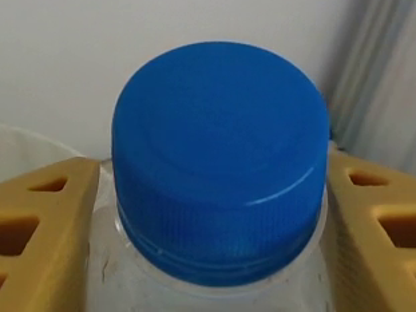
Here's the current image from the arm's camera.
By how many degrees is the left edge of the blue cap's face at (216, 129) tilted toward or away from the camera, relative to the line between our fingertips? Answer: 1 degree toward
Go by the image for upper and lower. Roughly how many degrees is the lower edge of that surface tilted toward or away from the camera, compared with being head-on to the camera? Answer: 39 degrees toward
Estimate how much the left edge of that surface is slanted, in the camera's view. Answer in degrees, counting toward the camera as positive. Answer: 2
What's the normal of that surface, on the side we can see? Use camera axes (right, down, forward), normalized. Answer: x=0.02, y=-0.59, z=-0.81
